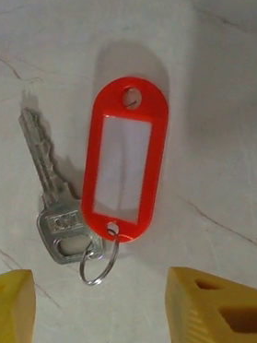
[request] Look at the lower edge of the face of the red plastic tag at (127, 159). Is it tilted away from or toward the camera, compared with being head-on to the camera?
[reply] Away
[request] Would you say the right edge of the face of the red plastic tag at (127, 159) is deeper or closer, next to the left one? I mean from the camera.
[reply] Closer
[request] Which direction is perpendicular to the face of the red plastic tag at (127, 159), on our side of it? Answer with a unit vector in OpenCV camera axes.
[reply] (-0.30, 0.19, -0.93)
